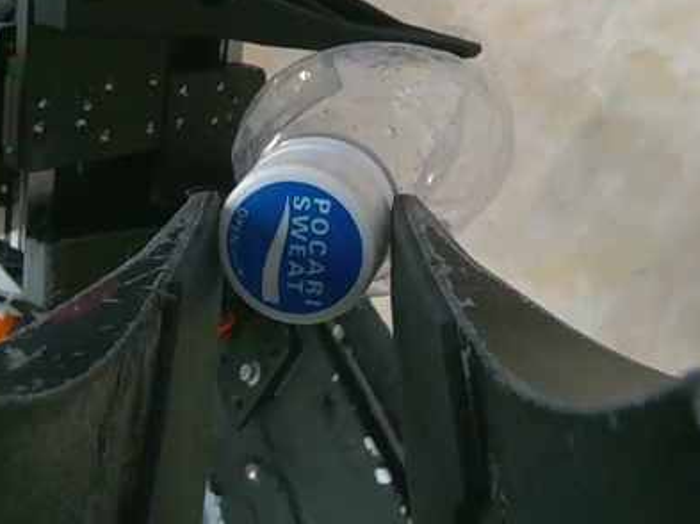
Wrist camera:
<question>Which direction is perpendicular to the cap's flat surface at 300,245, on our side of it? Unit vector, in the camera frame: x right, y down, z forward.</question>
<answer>x=-0.09, y=0.40, z=-0.91</answer>
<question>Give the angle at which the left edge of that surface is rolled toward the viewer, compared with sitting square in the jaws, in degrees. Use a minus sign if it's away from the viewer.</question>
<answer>-7</answer>
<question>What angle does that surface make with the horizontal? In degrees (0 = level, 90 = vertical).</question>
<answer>60°.</answer>
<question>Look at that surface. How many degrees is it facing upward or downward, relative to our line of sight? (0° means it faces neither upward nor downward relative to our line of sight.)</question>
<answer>22° down.</answer>
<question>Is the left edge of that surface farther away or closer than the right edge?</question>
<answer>Farther away.</answer>
